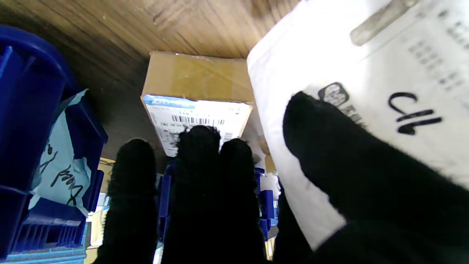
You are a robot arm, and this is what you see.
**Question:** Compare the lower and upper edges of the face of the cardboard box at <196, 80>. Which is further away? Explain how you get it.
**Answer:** Normal (right, down, forward): (0.17, -0.44, -0.88)
Result: Upper

